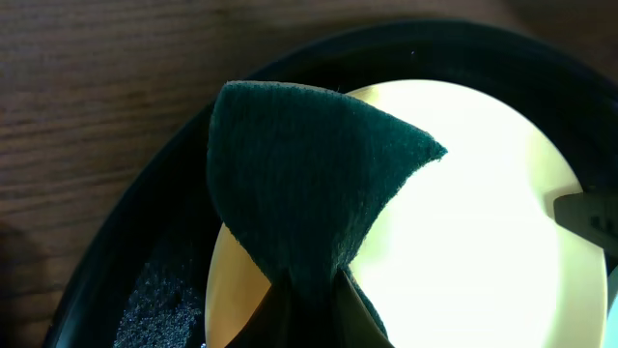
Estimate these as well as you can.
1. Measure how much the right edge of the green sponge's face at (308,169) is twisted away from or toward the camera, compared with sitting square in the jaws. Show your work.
Normal (right, down, forward): x=-0.05, y=-0.04, z=-1.00
Line between the fingertips: x=1.00, y=0.01, z=-0.01
Result: toward by 2 deg
